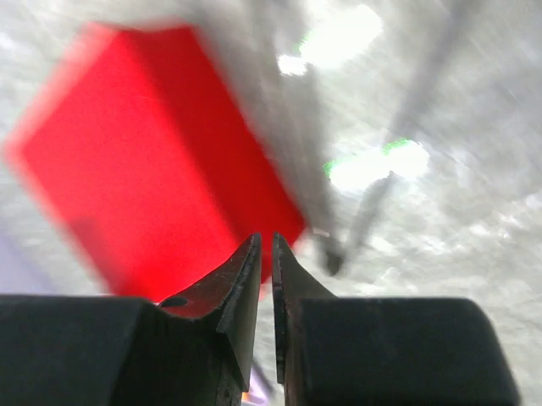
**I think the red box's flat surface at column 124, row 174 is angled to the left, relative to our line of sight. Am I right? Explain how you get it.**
Normal (right, down, forward): (-0.46, 0.52, -0.72)
Result: yes

